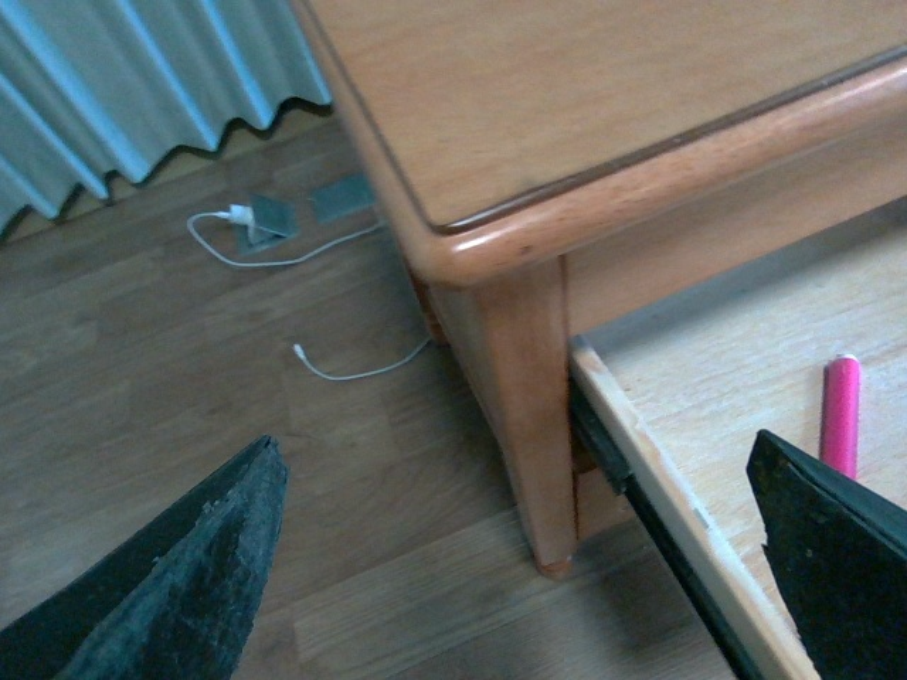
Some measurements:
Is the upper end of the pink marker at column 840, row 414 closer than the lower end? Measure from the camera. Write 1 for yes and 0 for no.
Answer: 0
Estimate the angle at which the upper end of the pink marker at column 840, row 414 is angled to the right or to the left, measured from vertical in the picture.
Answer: right by 3°
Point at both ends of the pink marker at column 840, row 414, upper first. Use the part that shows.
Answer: column 843, row 354 and column 837, row 475
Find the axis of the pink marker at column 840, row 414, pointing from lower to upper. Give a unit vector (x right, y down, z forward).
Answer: x=0.35, y=-0.82, z=0.45
